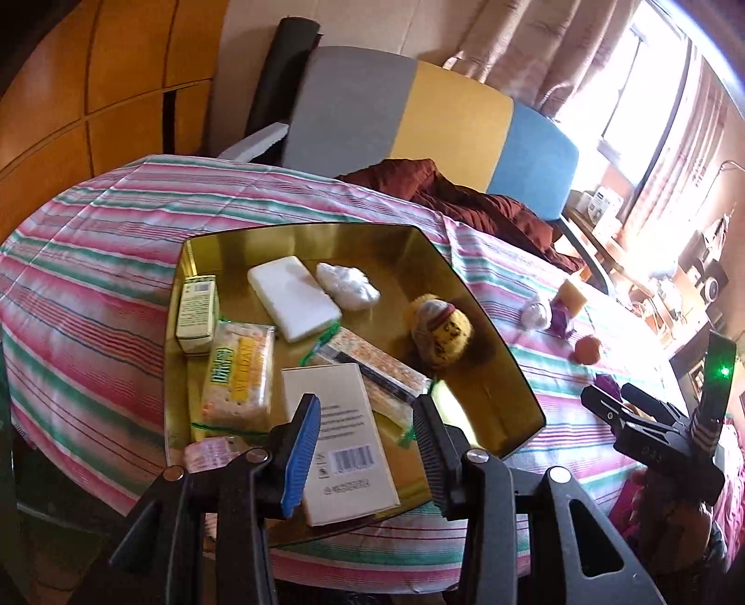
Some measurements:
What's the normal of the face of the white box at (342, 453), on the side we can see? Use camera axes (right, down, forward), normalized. [0.22, -0.68, -0.70]
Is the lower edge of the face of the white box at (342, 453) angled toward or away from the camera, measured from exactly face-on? Toward the camera.
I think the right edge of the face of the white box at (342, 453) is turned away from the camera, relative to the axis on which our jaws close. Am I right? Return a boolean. True
